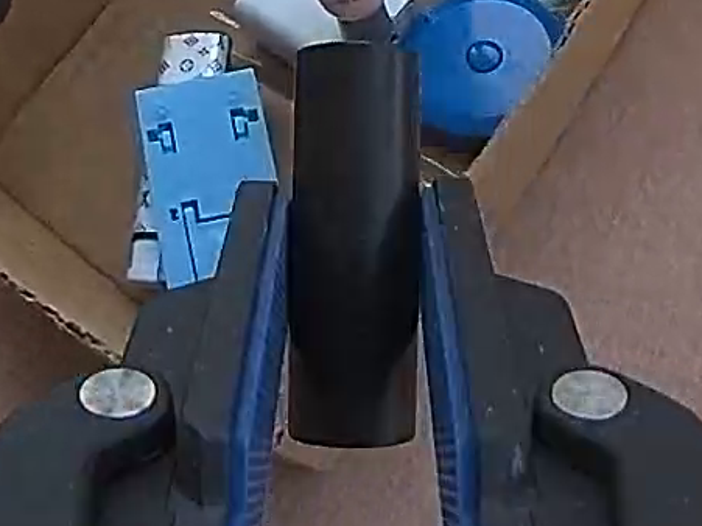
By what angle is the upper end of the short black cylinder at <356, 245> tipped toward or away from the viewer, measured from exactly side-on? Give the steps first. Ends: upper <359, 42>; lower <353, 447>
Axis, lower to upper (right, down, forward): [0.02, -1.00, -0.06]
Result: toward by 2°
